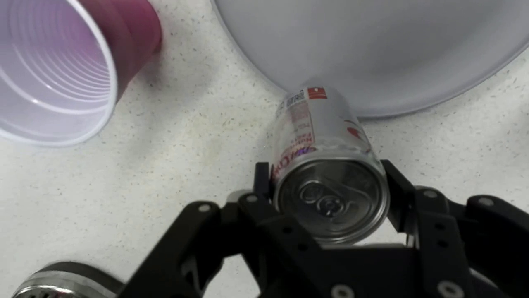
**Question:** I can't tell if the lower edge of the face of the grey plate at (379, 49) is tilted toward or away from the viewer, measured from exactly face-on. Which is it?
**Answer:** Away

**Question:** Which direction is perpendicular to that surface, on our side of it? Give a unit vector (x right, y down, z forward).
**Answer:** (-0.05, 0.52, -0.86)

